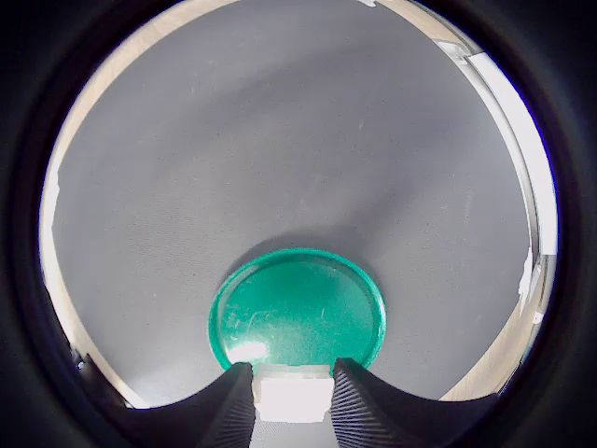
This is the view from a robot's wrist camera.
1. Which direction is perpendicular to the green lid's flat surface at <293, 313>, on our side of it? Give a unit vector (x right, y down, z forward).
[0.10, 0.04, -0.99]
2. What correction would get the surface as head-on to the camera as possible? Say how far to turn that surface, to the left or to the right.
Turn it 5° left.
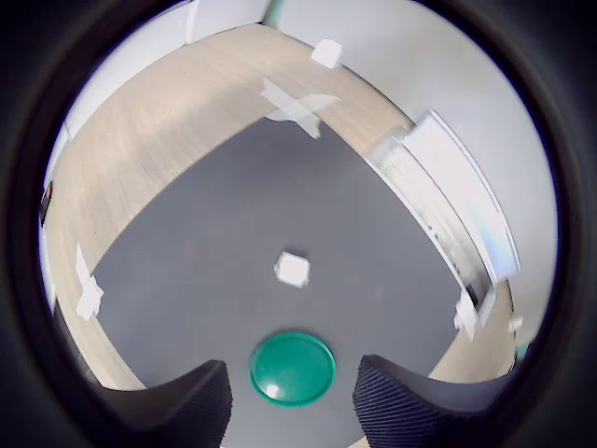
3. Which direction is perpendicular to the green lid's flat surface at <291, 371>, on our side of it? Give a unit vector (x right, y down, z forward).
[0.19, -0.28, -0.94]
